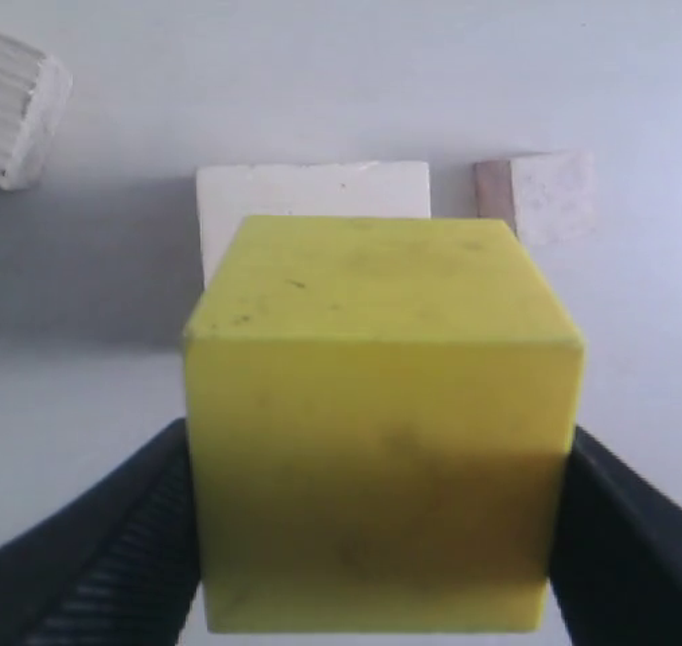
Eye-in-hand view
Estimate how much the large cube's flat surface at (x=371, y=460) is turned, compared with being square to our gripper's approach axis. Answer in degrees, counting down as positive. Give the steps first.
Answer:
Normal (right, down, forward): [-0.01, 0.42, -0.91]
Fingers: [0.05, -0.39, 0.92]
Result: 2
